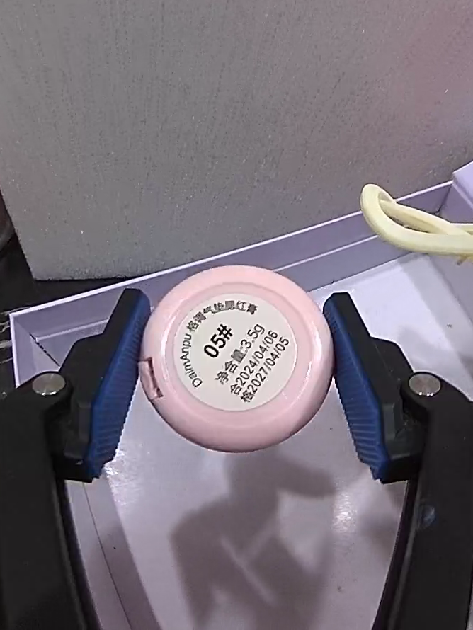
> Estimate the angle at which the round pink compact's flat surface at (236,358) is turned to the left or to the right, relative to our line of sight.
0 degrees
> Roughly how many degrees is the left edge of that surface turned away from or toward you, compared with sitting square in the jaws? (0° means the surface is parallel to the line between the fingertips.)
2 degrees away from me
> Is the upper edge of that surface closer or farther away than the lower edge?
Farther away
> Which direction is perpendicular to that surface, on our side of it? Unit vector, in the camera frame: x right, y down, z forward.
(0.00, -0.27, -0.96)
